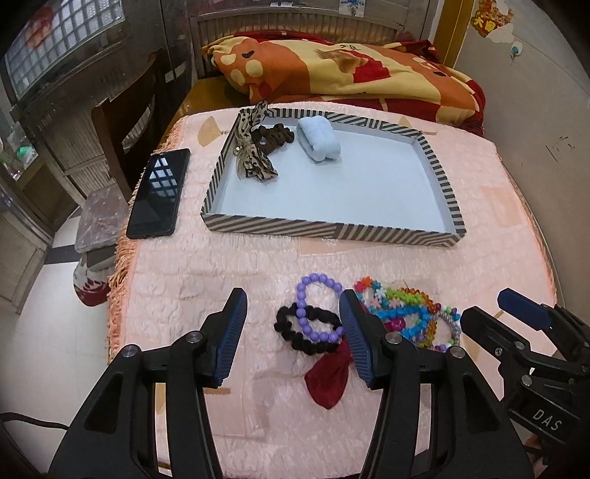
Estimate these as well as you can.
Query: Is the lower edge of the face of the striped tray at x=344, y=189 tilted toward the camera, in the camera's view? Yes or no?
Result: Yes.
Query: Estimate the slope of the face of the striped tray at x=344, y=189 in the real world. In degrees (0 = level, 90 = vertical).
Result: 0 degrees.
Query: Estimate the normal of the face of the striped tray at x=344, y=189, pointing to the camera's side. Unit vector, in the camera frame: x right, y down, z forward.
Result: (0.05, -0.47, -0.88)
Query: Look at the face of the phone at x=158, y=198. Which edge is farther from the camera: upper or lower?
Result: The upper edge.
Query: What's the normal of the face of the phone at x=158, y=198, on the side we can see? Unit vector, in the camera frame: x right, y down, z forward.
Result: (0.07, -0.46, -0.88)
